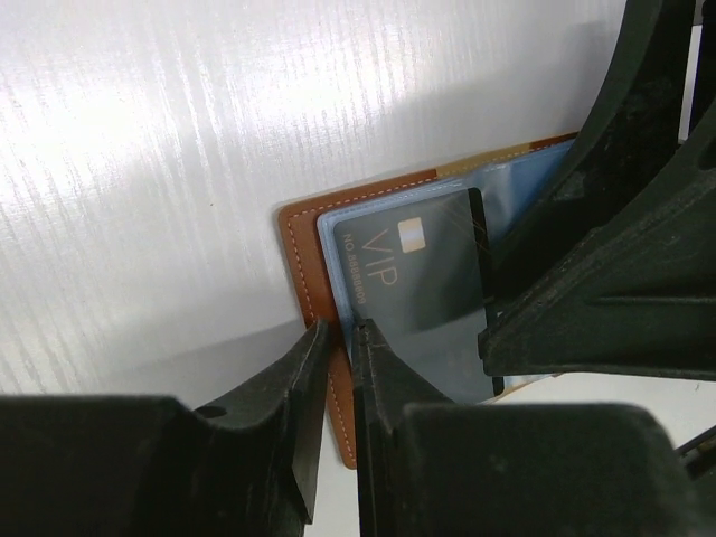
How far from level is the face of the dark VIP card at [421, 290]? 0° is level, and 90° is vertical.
5°.

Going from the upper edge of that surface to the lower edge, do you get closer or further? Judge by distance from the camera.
Further.

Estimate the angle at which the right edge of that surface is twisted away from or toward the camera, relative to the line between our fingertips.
18° away.

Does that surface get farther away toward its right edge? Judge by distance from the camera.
Yes.

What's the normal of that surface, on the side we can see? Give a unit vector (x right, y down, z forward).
x=0.30, y=0.17, z=-0.94

